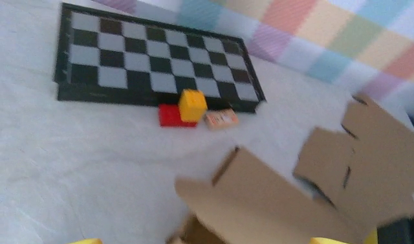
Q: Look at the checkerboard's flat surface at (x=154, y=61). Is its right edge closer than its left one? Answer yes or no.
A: No
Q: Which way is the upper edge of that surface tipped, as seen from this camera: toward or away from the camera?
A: Away
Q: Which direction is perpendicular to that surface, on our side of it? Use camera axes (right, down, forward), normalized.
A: (0.35, -0.57, -0.74)
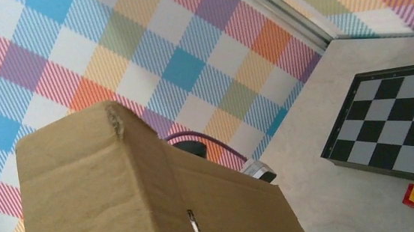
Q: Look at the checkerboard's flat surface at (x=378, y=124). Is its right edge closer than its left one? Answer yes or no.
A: Yes
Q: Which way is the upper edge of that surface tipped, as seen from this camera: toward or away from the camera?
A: Away
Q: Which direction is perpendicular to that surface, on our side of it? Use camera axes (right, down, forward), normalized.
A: (-0.83, -0.43, -0.37)
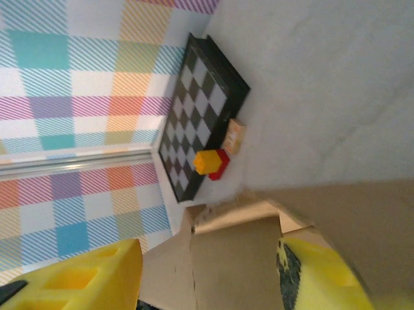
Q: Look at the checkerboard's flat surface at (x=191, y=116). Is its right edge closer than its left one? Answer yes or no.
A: Yes
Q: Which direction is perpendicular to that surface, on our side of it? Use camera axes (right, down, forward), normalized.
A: (-0.87, 0.12, -0.49)
